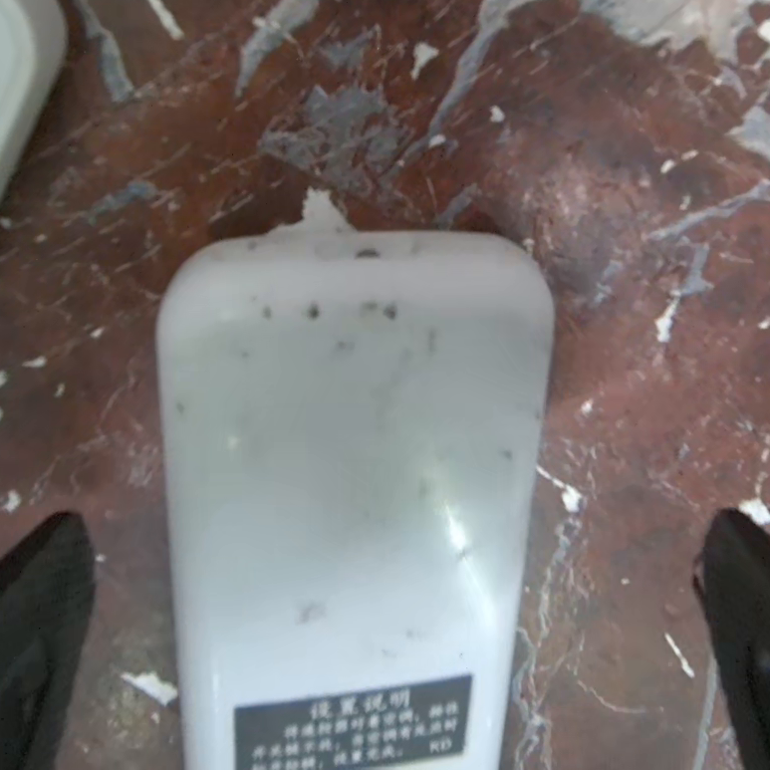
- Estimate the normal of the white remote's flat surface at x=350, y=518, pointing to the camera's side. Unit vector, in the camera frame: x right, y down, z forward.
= x=0.14, y=0.56, z=-0.82
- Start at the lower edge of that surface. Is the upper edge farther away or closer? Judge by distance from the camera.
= Closer
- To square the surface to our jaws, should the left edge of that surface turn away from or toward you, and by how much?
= Turn it away from me by 8 deg
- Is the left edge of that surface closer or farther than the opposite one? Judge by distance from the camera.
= Closer
